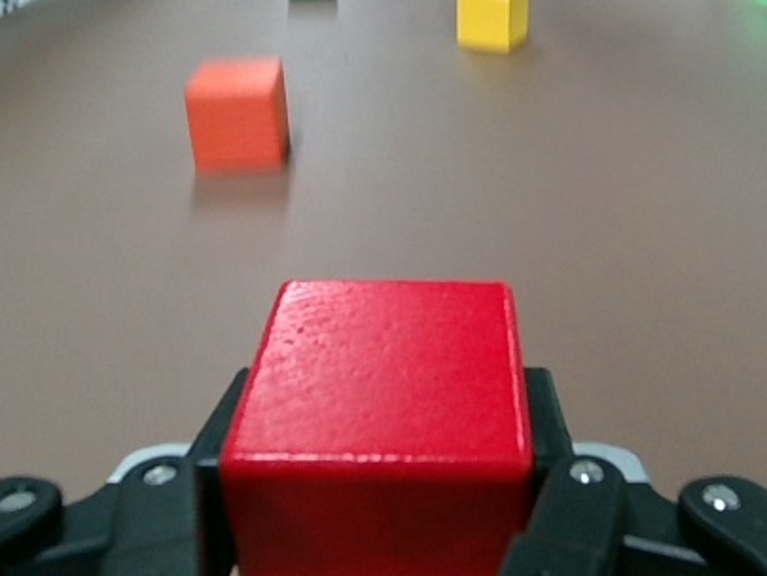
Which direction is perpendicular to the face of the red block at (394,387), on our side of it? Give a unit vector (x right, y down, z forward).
x=-0.02, y=-0.77, z=-0.64
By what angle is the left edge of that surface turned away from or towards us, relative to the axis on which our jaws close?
2 degrees towards us.
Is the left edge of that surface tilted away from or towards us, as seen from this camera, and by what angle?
1 degree away from us.
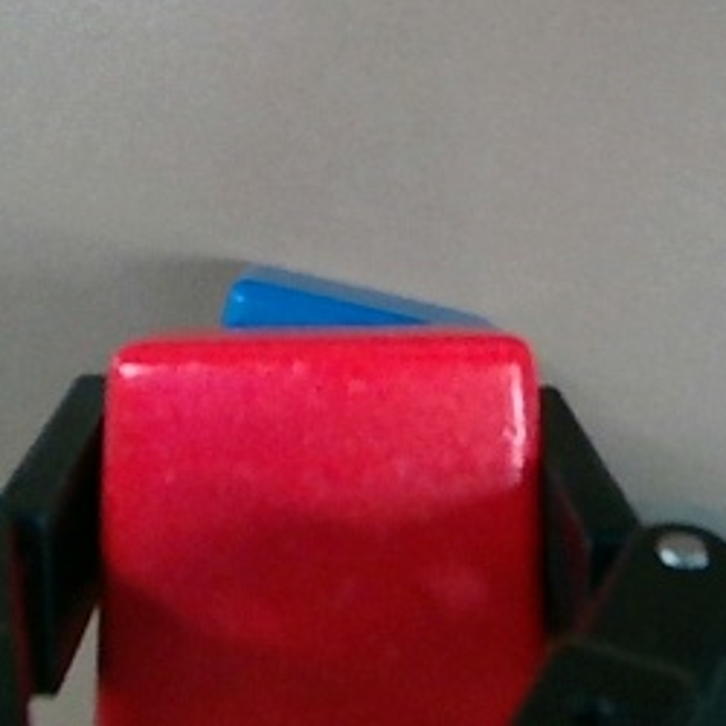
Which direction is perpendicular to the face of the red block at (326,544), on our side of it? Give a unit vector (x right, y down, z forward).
x=-0.01, y=0.10, z=-0.99
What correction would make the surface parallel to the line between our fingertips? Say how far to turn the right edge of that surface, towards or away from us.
Turn it 1 degree towards us.
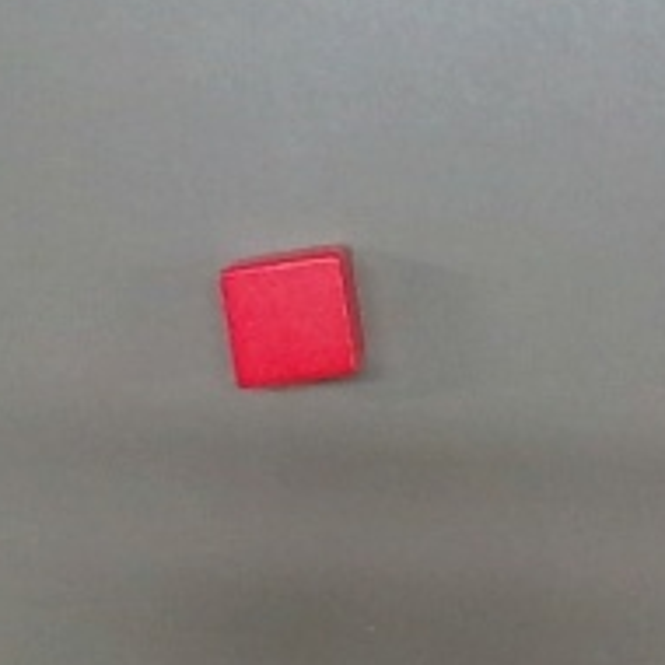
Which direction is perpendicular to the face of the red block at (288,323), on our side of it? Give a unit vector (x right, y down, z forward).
x=-0.10, y=0.15, z=-0.98
